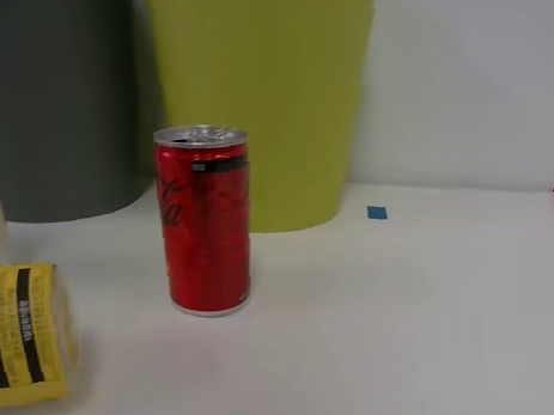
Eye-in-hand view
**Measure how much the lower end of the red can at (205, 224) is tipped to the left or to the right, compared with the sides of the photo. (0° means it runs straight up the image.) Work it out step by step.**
Ends: lower (210, 315); upper (200, 126)
Result: 3° right

